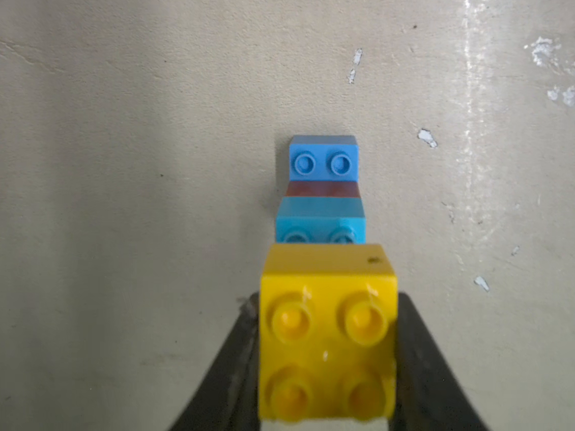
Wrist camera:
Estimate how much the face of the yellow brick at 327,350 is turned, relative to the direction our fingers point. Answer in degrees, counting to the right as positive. 3
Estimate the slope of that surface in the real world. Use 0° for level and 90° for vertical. 10 degrees.
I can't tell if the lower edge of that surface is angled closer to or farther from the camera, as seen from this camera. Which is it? Farther.
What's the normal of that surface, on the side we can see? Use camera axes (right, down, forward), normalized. [-0.08, 0.22, -0.97]
